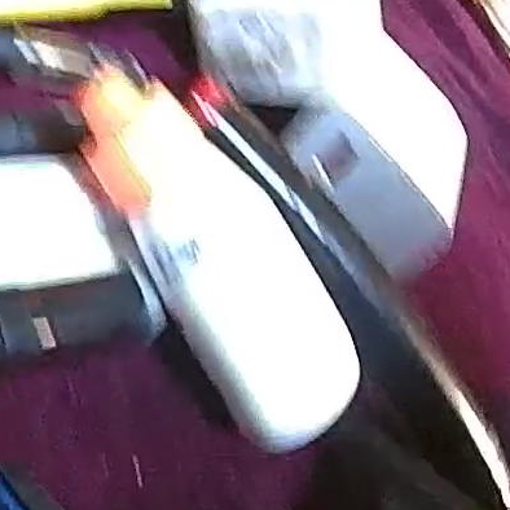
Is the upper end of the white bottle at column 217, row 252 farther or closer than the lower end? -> Closer
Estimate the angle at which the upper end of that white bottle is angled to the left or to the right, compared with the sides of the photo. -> To the left by 29°
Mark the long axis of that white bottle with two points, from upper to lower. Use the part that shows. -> column 103, row 73 and column 310, row 441
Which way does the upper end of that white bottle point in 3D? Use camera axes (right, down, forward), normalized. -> [-0.52, -0.83, -0.18]
